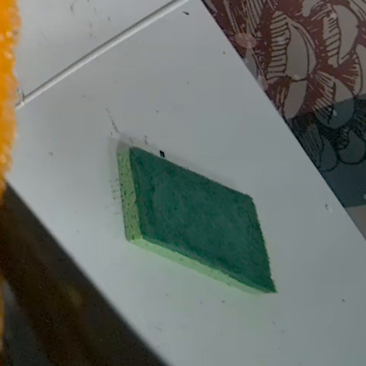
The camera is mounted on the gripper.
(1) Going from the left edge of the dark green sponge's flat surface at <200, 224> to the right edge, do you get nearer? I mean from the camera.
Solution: no
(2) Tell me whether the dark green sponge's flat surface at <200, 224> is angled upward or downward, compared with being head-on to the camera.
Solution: up
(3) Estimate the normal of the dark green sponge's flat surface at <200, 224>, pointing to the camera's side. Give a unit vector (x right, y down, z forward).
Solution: (0.70, -0.28, -0.65)
